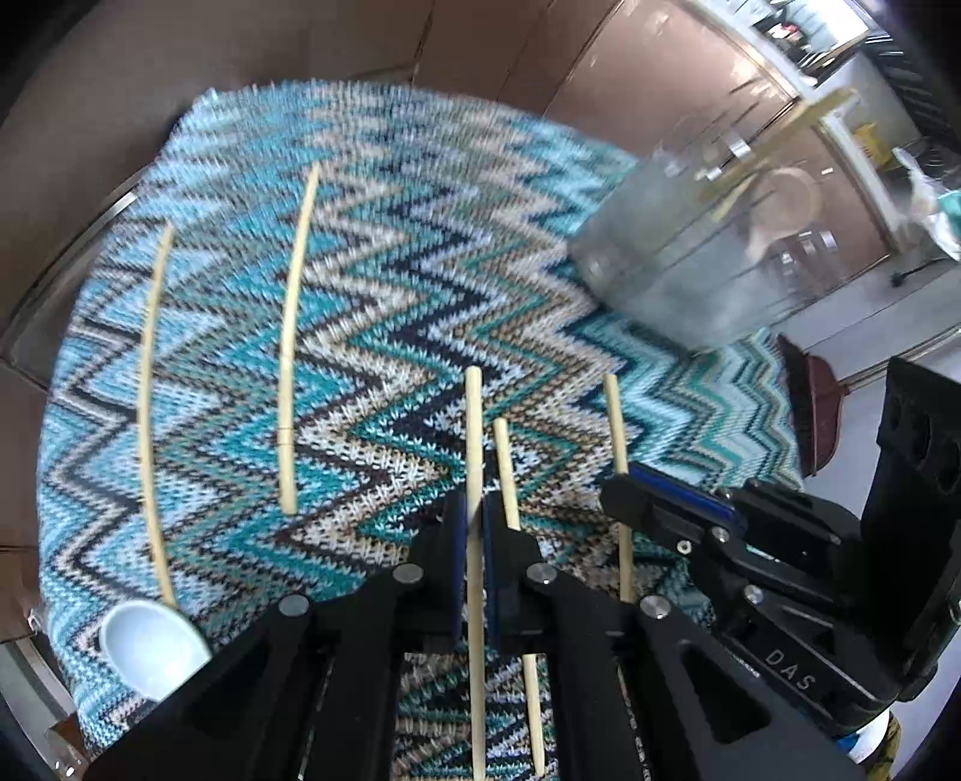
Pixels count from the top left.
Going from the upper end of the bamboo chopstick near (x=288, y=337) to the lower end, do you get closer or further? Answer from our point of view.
Closer.
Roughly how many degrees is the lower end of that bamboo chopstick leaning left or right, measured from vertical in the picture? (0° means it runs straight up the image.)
5° left.
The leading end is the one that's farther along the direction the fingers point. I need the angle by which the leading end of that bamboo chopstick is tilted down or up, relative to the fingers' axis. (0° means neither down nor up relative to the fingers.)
60° up.
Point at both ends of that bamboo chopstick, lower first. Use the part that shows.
(x=289, y=514) and (x=317, y=162)
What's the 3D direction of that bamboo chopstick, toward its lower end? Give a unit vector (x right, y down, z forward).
x=0.13, y=0.95, z=-0.28
